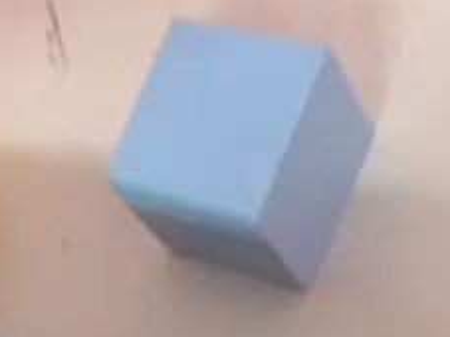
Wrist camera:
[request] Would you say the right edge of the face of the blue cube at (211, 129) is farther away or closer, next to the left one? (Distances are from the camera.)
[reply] Closer
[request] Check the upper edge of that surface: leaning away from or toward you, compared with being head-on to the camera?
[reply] Away
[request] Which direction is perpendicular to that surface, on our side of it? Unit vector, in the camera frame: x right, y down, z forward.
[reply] (-0.32, -0.39, -0.86)
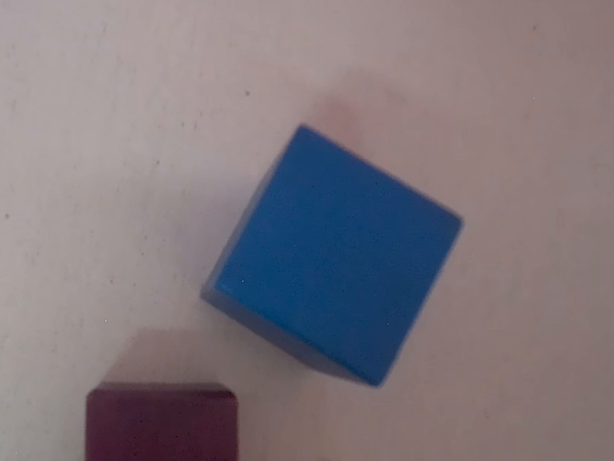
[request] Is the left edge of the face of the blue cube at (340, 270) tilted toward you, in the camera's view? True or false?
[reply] True
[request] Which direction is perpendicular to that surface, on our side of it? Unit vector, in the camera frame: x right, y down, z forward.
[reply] (0.28, -0.19, -0.94)
